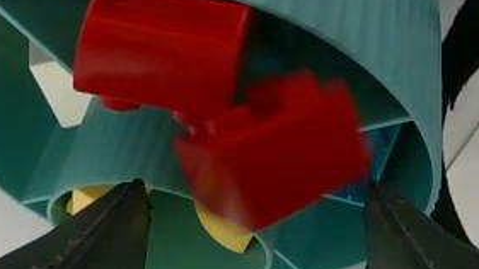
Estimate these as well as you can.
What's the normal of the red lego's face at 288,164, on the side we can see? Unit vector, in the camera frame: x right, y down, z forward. [0.23, 0.49, -0.84]
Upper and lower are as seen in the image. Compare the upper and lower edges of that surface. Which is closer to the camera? the upper edge
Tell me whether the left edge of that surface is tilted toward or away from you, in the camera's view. toward me
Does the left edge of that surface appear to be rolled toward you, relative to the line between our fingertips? yes
